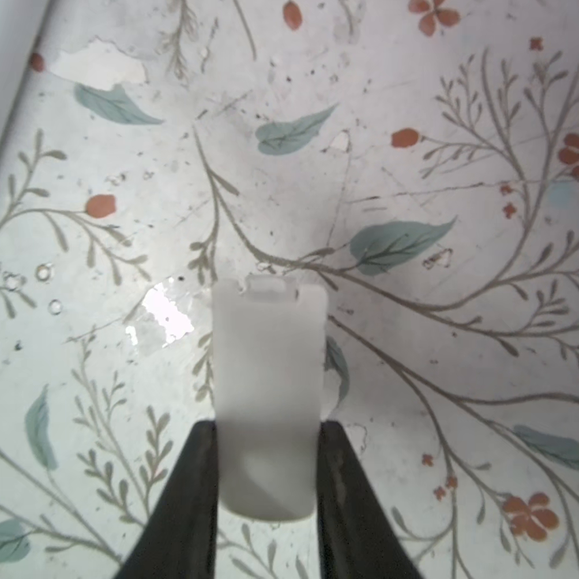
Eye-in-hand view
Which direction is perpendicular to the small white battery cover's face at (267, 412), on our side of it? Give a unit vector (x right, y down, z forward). x=0.08, y=0.38, z=-0.92
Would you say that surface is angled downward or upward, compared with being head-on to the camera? downward
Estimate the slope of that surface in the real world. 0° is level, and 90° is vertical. 13 degrees
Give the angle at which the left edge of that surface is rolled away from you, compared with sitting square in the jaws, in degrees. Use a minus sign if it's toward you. -1
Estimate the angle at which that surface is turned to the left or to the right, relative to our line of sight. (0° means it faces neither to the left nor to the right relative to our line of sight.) 2 degrees to the right
